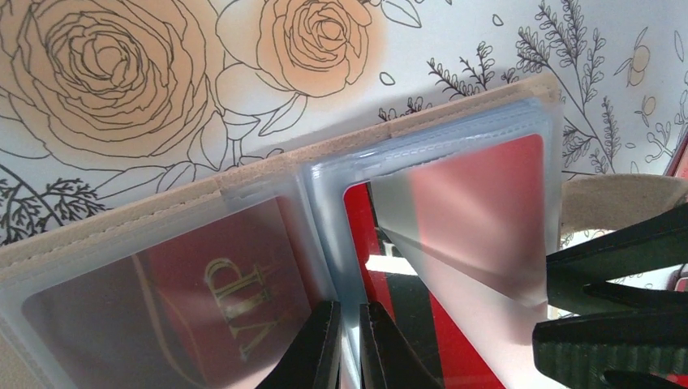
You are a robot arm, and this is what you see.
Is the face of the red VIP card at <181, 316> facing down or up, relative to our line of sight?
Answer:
down
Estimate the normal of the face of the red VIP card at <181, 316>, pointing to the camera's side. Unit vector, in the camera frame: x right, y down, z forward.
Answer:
x=0.40, y=0.22, z=-0.89
